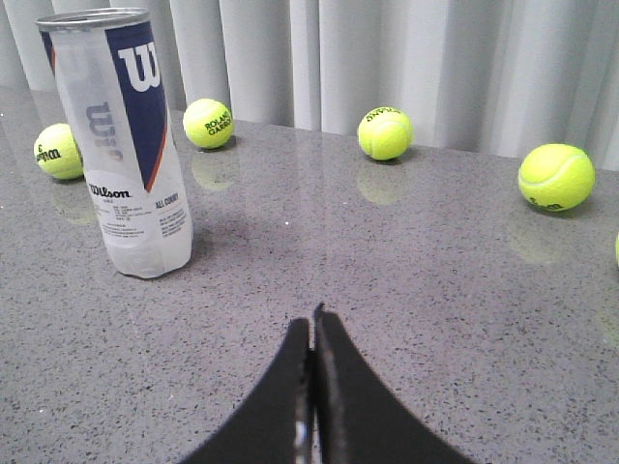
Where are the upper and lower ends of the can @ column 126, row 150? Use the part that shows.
column 92, row 9 and column 156, row 276

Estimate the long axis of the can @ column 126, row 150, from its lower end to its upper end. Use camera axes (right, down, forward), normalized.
(0.01, -0.79, -0.61)

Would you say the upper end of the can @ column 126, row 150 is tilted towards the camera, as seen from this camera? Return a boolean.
True

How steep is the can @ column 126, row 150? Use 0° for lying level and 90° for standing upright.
83 degrees.

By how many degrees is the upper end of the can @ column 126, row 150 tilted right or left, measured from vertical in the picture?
Left by 14 degrees.

